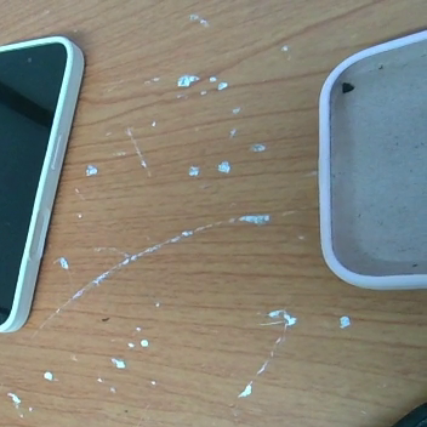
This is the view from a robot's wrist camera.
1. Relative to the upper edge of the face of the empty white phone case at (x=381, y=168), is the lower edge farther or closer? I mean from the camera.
Closer
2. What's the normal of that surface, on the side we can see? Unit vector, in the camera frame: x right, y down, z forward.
[-0.34, -0.23, -0.91]
